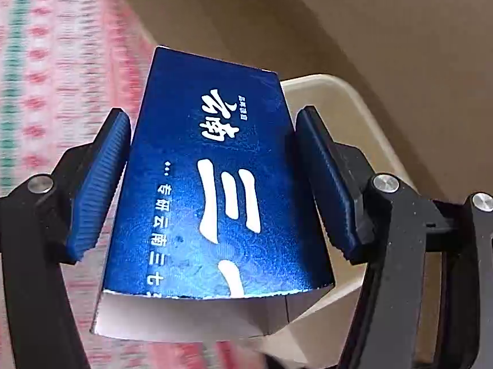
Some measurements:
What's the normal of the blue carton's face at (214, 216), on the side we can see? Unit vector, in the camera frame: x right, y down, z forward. x=0.27, y=-0.60, z=-0.75
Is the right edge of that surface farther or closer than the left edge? farther
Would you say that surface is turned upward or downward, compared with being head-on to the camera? up
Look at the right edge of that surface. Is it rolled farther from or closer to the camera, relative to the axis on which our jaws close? farther
